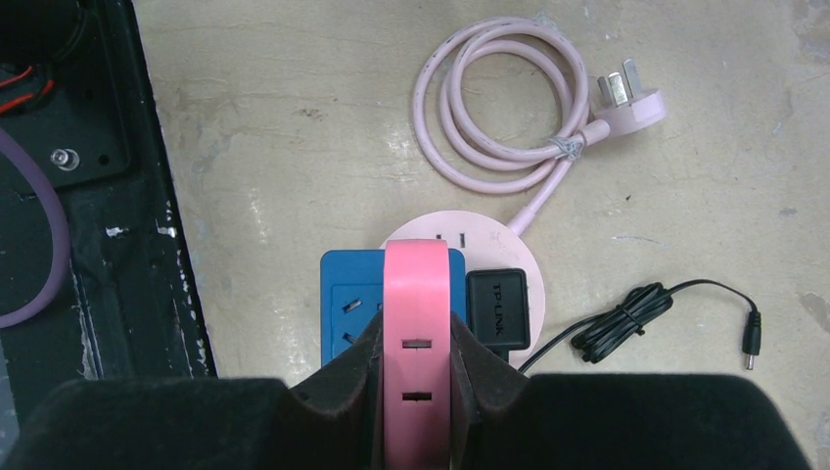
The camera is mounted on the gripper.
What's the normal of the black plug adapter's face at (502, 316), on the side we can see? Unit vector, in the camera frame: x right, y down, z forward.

x=-0.08, y=-0.10, z=-0.99

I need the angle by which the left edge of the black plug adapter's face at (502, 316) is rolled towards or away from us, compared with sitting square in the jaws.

Away by 4°

